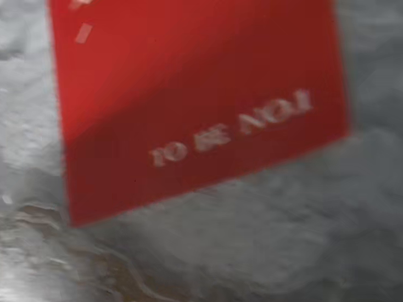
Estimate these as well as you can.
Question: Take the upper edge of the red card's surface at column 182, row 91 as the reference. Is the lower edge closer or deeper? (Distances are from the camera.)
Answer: Closer.

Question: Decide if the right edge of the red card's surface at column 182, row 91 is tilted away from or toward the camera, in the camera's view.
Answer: Toward.

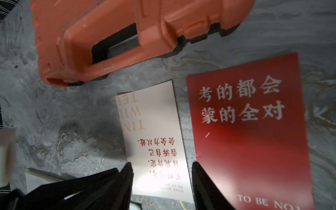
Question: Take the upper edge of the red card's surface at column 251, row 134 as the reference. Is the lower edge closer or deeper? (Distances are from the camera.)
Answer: Deeper.

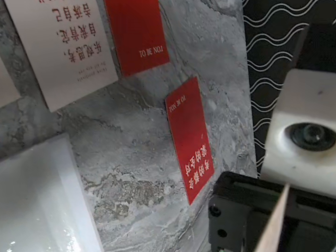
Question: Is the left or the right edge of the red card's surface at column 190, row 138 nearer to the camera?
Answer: Left.

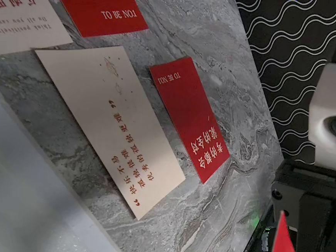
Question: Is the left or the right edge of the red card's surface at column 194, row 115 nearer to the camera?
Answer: Left.

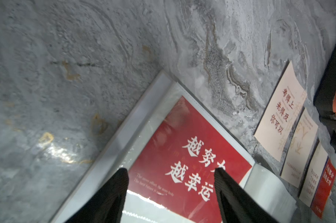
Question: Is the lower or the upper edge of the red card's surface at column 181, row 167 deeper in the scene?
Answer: Lower.

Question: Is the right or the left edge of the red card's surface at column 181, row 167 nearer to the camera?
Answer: Left.

